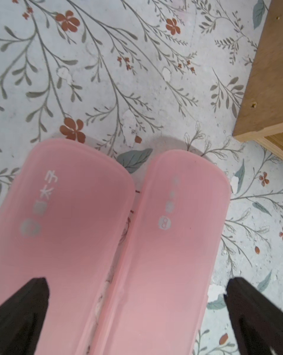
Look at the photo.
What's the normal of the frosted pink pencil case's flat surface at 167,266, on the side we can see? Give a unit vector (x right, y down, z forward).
(0.27, -0.02, -0.96)

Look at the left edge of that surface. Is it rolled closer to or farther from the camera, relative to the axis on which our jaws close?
Closer to the camera

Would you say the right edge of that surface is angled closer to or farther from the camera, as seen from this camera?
Farther from the camera

